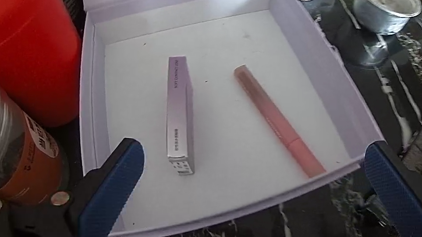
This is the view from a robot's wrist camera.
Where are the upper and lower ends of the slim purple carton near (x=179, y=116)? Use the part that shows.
(x=178, y=56) and (x=182, y=175)
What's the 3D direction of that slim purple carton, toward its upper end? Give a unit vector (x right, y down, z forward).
(-0.08, -0.92, 0.39)
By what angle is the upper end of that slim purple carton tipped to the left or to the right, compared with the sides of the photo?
left by 2°
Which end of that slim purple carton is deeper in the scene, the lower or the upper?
upper
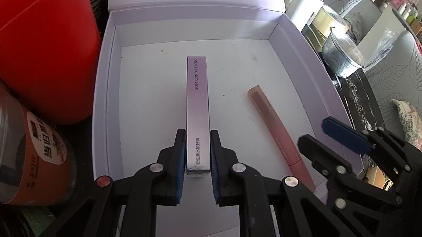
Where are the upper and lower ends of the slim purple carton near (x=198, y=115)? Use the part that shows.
(x=197, y=56) and (x=198, y=175)
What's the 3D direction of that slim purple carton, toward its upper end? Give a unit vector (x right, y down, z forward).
(-0.05, -0.92, 0.39)
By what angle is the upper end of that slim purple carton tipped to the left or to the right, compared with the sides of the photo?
left by 1°
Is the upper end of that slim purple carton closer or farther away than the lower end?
farther away
